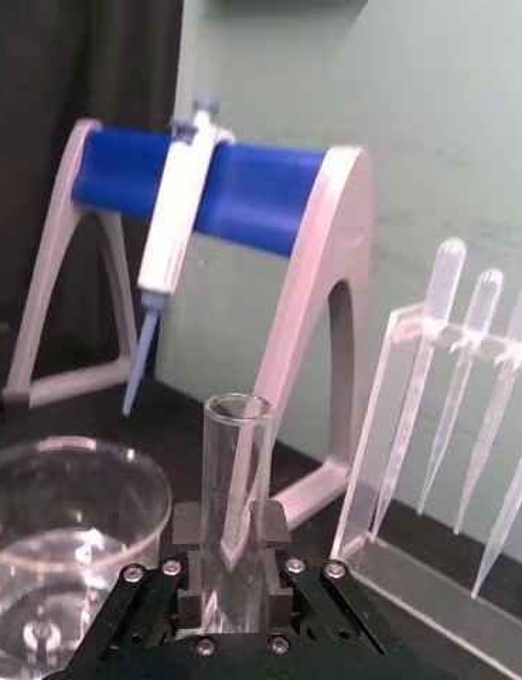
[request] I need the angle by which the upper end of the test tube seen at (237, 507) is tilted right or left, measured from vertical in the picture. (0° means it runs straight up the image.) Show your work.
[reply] Ends: upper (238, 394); lower (235, 634)
Result: right by 1°
